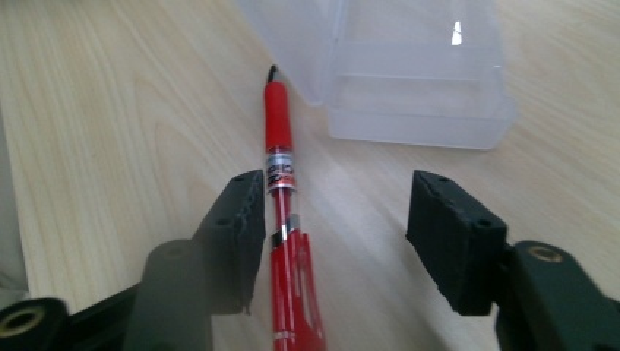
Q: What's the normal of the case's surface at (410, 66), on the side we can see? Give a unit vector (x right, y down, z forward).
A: x=-0.09, y=-0.50, z=-0.86
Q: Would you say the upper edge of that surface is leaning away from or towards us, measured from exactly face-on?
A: away from us
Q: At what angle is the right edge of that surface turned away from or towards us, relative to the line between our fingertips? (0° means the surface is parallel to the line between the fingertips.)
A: 6 degrees towards us
